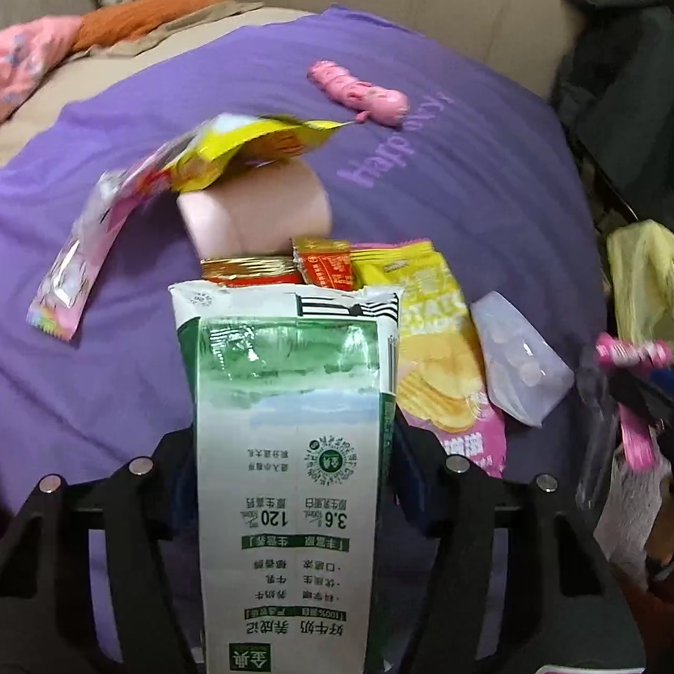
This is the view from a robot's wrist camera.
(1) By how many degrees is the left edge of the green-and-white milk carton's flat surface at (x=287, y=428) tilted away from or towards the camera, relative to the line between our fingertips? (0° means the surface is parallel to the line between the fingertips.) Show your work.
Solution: Normal (right, down, forward): (0.14, -0.26, -0.96)
Line between the fingertips: (0.99, 0.00, 0.14)
Result: 0 degrees
